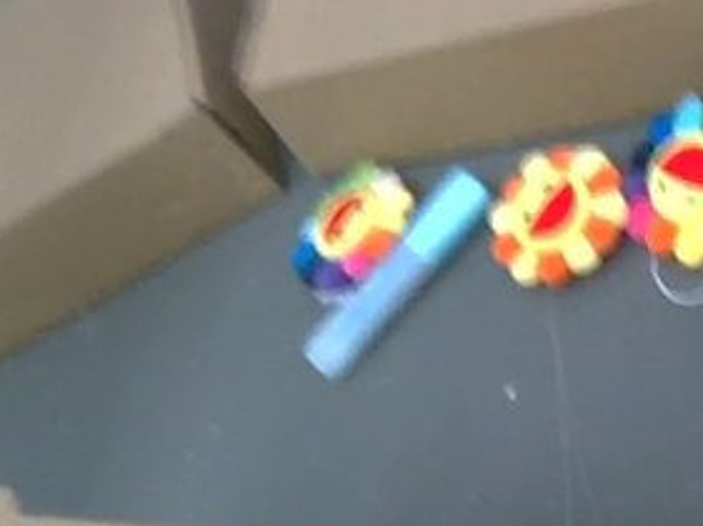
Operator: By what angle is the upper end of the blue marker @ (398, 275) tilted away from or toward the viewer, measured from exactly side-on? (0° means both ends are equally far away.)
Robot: 2 degrees toward the viewer.
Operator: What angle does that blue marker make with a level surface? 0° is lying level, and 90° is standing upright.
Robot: 2 degrees.
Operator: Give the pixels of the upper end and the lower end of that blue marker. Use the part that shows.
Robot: (480, 182) and (317, 369)
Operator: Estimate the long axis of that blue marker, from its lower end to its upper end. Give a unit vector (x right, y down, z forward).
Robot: (0.65, -0.76, -0.05)
